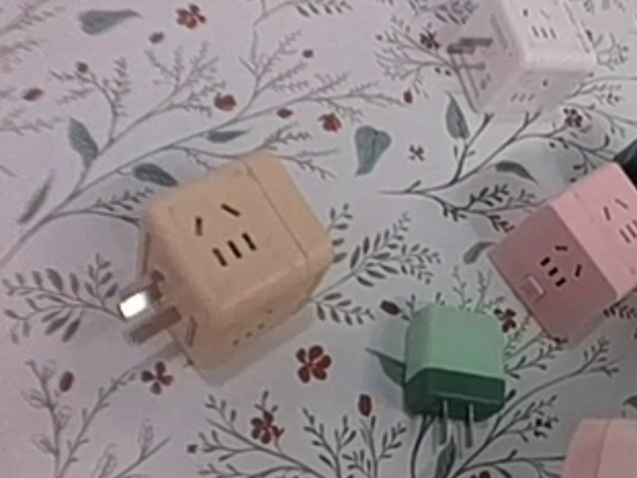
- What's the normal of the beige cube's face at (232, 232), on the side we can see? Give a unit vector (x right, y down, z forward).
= (0.27, -0.45, -0.85)
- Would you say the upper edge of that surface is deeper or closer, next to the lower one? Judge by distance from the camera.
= Deeper.
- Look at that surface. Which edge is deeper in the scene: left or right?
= Right.
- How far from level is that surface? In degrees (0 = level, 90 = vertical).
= 1°.
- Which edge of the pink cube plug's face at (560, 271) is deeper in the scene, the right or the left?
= Left.
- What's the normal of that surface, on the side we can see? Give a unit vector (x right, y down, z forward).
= (-0.74, 0.44, -0.51)
